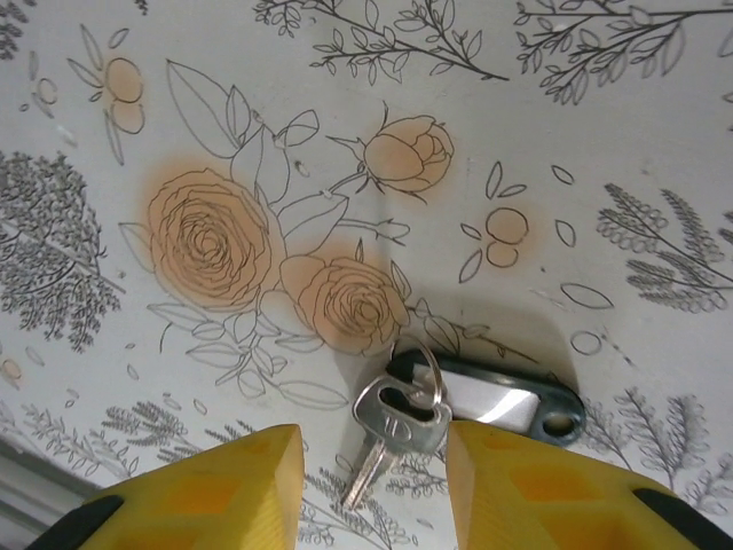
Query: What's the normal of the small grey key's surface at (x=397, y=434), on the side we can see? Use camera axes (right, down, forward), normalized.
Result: x=-0.19, y=0.43, z=-0.88
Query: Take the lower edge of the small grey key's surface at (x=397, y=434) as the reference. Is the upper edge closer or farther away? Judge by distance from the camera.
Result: Closer
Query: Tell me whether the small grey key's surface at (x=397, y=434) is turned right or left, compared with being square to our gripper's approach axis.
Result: Left
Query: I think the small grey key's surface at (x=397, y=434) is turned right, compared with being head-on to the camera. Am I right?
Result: No
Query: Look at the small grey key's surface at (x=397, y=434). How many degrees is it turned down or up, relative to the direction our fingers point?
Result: Down by 1 degree
